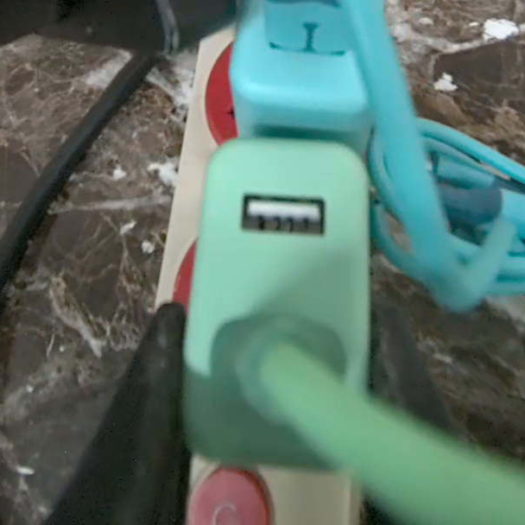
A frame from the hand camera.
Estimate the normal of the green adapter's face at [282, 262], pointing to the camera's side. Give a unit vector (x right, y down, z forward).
(-0.04, -0.02, -1.00)

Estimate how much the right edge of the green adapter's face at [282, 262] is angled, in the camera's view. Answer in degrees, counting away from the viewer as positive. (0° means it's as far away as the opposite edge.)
-1

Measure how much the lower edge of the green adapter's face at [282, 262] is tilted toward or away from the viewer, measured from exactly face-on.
1 deg toward the viewer.

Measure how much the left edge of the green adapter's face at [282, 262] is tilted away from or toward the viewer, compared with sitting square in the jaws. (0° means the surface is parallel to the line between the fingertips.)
1 deg away from the viewer.

